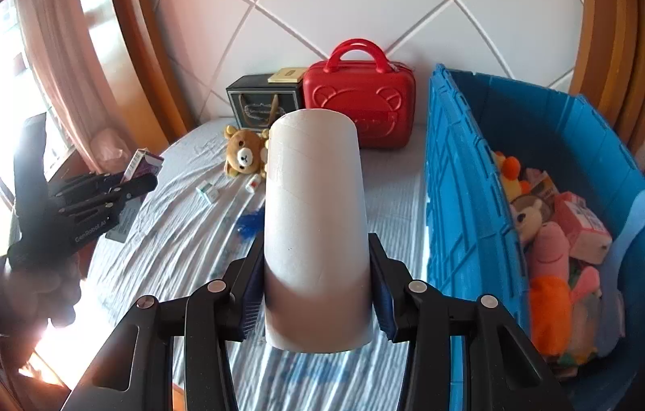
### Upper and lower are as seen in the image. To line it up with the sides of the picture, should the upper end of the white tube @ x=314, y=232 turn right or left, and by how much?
Turn it right by 3°.

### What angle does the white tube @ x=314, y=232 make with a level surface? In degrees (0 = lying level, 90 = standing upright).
24°.

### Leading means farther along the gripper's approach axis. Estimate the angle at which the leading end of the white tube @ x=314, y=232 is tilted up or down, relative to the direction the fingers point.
Up by 53°.

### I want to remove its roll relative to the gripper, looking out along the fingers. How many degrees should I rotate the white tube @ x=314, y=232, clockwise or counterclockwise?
Turn it clockwise by 4°.

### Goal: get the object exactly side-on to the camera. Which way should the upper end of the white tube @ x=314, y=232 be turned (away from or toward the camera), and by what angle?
Turn it toward the camera by 11°.

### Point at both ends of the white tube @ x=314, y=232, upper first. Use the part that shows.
x=308, y=109 and x=321, y=353

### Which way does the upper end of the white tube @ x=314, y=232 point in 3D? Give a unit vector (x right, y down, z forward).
x=-0.06, y=-0.97, z=0.26

